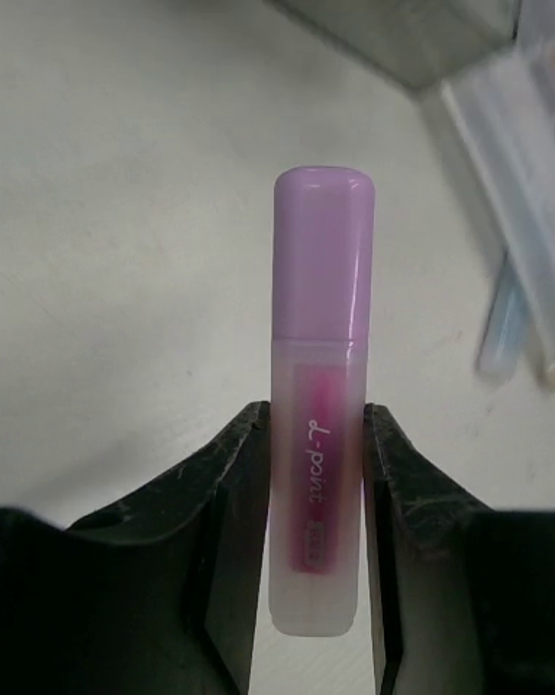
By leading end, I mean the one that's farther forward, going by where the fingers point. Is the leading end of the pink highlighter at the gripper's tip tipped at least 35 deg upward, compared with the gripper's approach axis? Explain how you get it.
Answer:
Ends: upper [327, 167]; lower [310, 635]
Axis, lower to upper (right, down, forward): x=0.02, y=-0.99, z=-0.15
Fingers: x=0.07, y=-0.77, z=0.64
Result: yes
